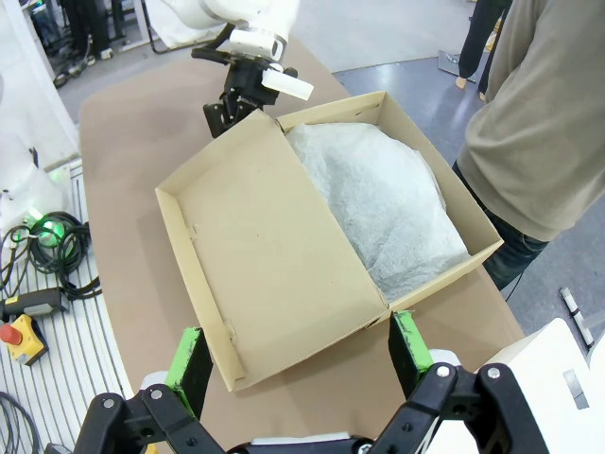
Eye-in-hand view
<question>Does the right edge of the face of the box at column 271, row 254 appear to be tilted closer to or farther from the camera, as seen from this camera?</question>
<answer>Closer to the camera.</answer>
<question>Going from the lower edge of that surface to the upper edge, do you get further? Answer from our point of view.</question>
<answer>Yes.</answer>
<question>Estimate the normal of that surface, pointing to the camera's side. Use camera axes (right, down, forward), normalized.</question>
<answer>x=-0.43, y=-0.22, z=-0.87</answer>
